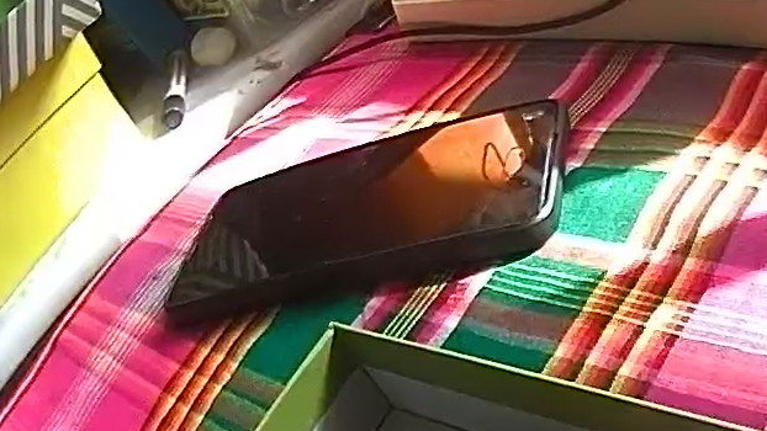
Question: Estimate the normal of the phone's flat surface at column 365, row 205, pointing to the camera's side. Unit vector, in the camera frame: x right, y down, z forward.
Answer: (-0.43, -0.73, -0.53)

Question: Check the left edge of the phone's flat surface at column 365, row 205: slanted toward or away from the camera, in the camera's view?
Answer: Away from the camera

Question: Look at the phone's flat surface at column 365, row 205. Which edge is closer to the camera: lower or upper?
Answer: The lower edge

